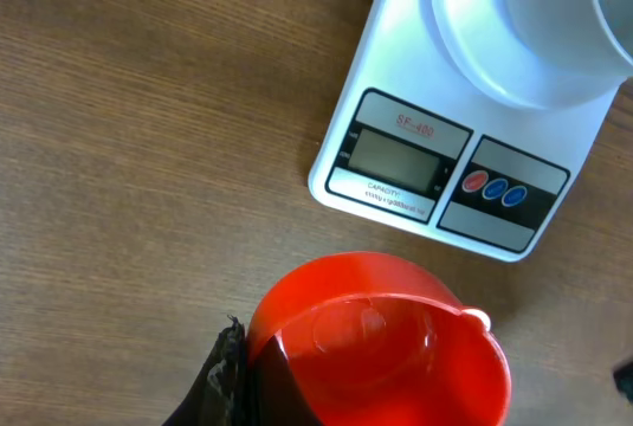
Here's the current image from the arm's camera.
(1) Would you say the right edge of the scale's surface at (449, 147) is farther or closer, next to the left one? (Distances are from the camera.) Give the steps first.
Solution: Normal (right, down, forward): (0.31, 0.32, -0.90)
Result: farther
